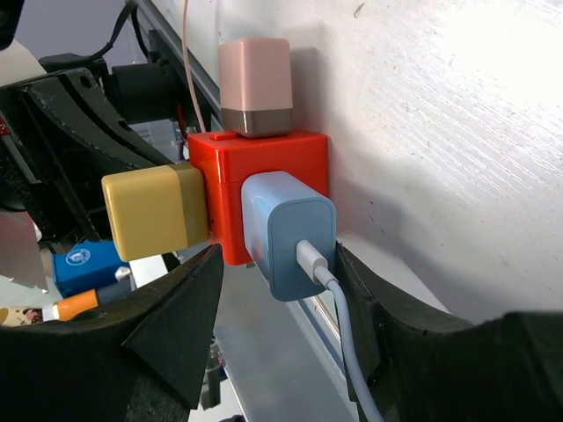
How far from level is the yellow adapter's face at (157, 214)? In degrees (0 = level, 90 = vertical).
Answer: 88°
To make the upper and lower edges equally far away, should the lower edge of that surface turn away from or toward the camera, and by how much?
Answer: turn it toward the camera by 15°
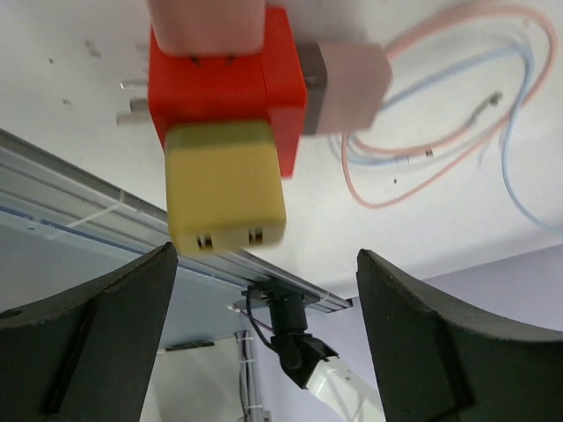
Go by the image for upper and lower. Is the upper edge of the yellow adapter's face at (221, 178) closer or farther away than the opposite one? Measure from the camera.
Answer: farther away
